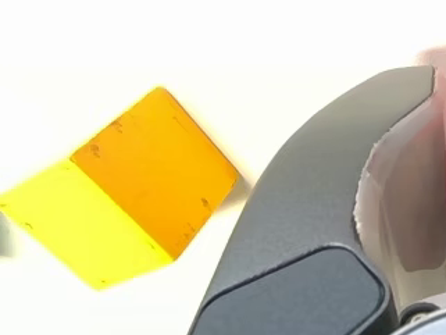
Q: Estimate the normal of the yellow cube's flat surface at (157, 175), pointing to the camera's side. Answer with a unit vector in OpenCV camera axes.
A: [0.63, -0.30, -0.71]
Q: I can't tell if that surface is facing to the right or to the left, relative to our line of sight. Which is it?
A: right
